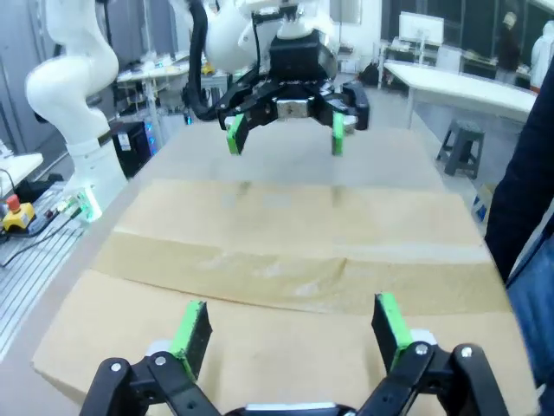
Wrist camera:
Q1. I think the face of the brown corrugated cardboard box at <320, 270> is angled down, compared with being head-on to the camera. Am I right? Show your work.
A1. Normal (right, down, forward): x=-0.02, y=-0.80, z=-0.60
Result: no

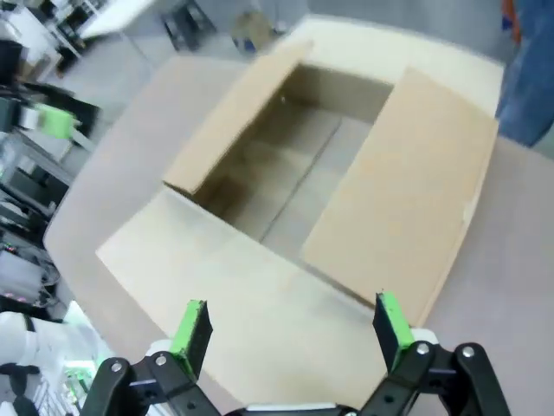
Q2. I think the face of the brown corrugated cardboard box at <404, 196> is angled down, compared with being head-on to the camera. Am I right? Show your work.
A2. Normal (right, down, forward): x=-0.08, y=-0.26, z=-0.96
Result: no

